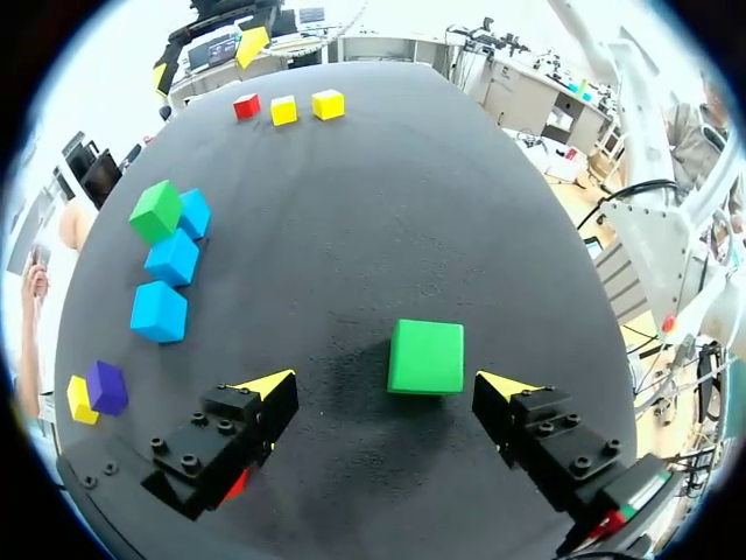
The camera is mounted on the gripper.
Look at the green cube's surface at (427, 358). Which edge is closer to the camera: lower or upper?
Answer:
Lower.
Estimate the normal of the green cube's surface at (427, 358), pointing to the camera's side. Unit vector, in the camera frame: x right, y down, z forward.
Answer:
[0.01, -0.48, -0.88]
